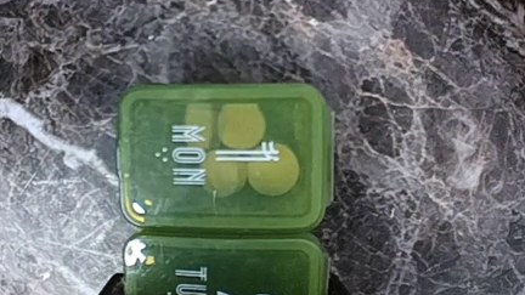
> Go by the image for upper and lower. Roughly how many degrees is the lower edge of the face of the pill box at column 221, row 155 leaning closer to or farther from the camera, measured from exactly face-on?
Farther from the camera by 7°
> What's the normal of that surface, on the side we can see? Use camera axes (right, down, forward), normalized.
x=-0.03, y=0.10, z=-0.99
